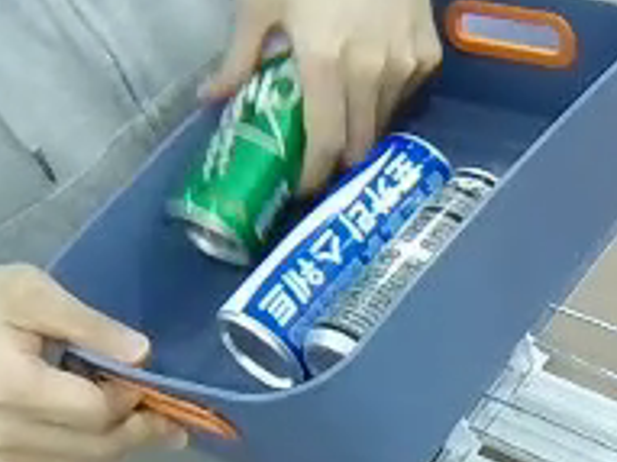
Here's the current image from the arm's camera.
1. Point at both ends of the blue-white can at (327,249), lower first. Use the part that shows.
(231,360) and (427,141)
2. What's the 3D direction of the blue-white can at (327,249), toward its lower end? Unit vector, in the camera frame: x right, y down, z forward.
(-0.60, 0.67, -0.43)
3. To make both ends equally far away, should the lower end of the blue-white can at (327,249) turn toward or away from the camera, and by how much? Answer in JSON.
{"turn": "away", "degrees": 26}
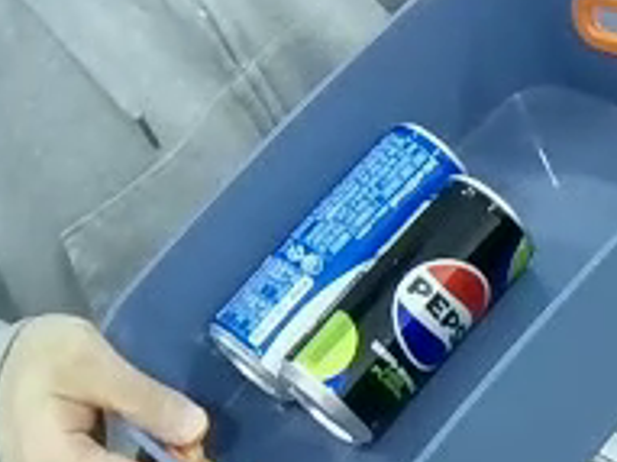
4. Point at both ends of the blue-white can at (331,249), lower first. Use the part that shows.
(232,365) and (434,137)
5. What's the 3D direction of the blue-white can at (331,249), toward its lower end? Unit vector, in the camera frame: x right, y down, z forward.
(-0.66, 0.73, -0.18)
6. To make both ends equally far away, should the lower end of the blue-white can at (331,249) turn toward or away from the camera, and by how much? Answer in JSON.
{"turn": "away", "degrees": 11}
